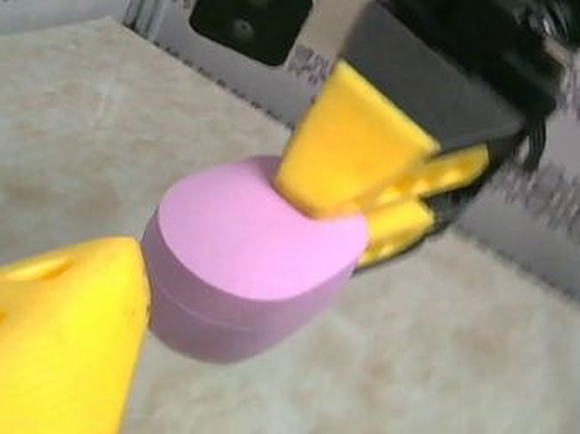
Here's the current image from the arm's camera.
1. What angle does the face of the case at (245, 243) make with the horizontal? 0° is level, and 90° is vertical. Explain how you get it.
Normal (right, down, forward): x=0.39, y=-0.68, z=-0.62
Up: x=0.36, y=-0.77, z=-0.53
Result: 7°
